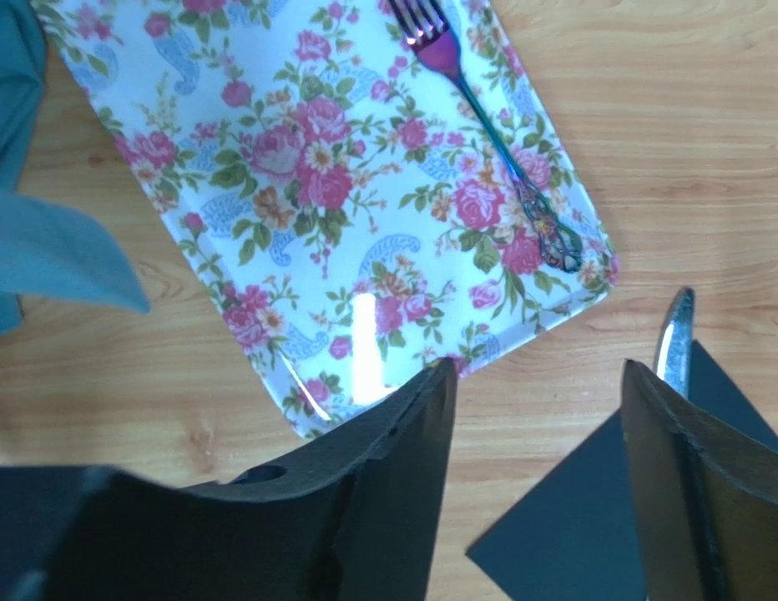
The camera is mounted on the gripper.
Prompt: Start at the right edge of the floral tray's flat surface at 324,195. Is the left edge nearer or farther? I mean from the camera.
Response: Farther

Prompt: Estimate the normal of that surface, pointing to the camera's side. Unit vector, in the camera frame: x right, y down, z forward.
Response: (-0.16, 0.06, -0.99)

